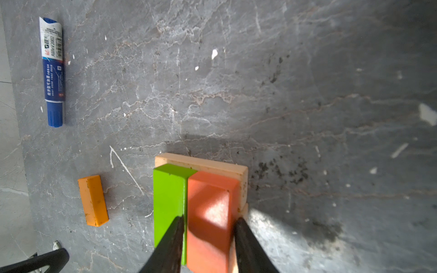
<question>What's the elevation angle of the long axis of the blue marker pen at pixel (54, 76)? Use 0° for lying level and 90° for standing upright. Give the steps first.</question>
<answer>Ends: upper (50, 19); lower (57, 127)
Axis, lower to upper (right, down, forward): x=0.20, y=-0.95, z=-0.23
Up: x=-0.41, y=0.11, z=-0.90
Result: 1°</answer>
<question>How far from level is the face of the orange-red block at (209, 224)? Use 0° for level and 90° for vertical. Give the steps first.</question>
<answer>Normal (right, down, forward): x=-0.43, y=0.11, z=-0.90
Up: x=-0.41, y=0.11, z=-0.90
Result: 1°</answer>
